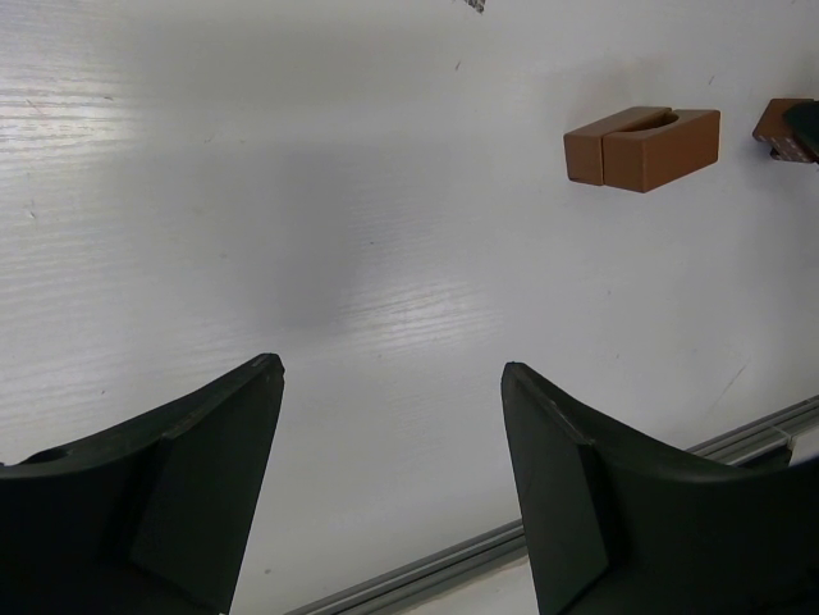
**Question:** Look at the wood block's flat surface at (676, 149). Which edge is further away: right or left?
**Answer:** Right.

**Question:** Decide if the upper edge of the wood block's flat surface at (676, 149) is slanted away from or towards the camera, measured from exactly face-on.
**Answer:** Towards.

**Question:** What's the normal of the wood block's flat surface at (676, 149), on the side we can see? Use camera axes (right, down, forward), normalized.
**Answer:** [0.43, 0.34, -0.84]

